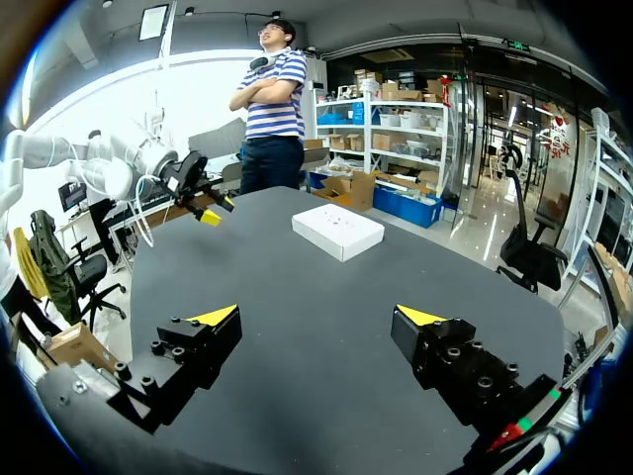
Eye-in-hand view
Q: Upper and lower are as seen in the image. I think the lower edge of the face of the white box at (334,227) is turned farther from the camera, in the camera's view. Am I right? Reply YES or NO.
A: NO
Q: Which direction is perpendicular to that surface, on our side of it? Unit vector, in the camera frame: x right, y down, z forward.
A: [-0.05, -0.86, -0.50]
